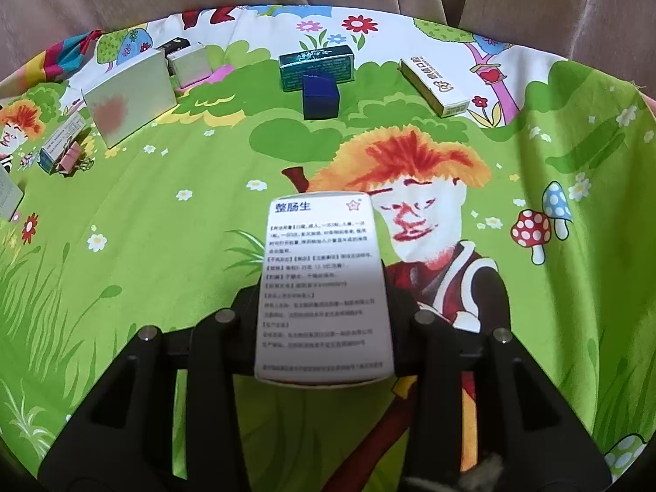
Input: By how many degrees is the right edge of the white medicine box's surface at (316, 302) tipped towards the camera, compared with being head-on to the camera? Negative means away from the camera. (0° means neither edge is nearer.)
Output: 3
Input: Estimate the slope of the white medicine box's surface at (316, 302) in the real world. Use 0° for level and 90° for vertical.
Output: 2°.
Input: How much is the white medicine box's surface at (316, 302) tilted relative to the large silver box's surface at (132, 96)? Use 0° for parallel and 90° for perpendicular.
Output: 87°.
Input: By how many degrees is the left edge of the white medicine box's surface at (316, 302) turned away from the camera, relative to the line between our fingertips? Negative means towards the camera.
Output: 2
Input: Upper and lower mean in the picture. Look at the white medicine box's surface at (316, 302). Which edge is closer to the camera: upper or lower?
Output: Lower.
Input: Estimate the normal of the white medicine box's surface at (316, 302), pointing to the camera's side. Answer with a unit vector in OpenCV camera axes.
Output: x=-0.02, y=-0.50, z=-0.87
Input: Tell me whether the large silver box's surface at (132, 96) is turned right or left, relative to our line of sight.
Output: Right.
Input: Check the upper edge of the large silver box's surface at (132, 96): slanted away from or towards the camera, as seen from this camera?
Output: Towards.
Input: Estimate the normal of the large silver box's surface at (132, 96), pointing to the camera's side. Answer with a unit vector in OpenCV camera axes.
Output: x=0.76, y=0.59, z=-0.28
